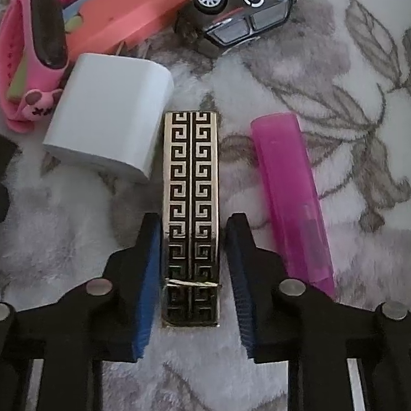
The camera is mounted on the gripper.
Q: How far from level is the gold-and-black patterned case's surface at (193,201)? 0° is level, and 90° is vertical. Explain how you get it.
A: Normal (right, down, forward): x=0.01, y=-0.15, z=-0.99
Up: x=-0.06, y=-0.16, z=-0.99
Result: 4 degrees
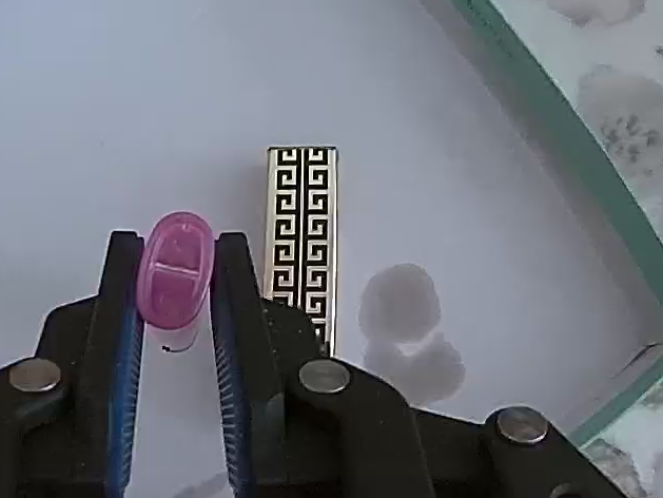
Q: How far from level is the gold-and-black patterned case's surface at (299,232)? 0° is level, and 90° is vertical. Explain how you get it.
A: Normal (right, down, forward): x=0.02, y=-0.20, z=-0.98
Up: x=0.02, y=-0.20, z=-0.98
Result: 0 degrees
